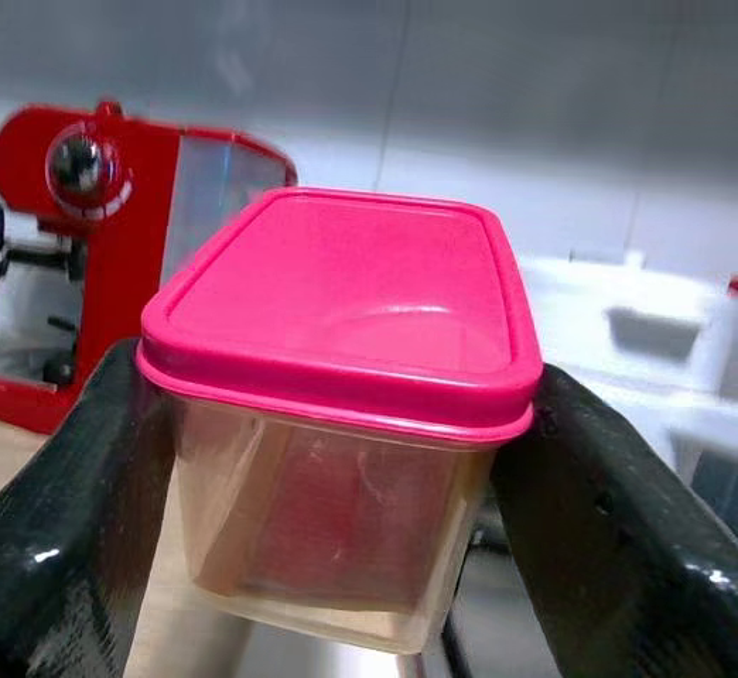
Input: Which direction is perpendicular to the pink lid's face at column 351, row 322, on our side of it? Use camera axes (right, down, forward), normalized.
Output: x=0.09, y=-0.88, z=-0.46
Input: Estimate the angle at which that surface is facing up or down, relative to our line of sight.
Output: 64° up
